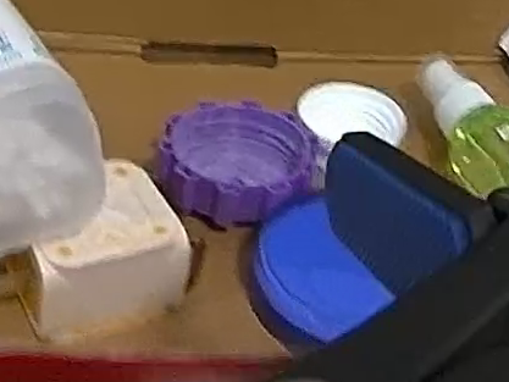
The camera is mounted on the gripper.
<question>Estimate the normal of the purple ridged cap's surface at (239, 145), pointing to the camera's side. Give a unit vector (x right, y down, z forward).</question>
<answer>x=0.14, y=-0.76, z=-0.64</answer>
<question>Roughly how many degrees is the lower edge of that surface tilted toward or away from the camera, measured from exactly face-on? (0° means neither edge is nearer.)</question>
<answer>toward by 53 degrees</answer>
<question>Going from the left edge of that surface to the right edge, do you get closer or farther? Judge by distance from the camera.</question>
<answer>farther</answer>
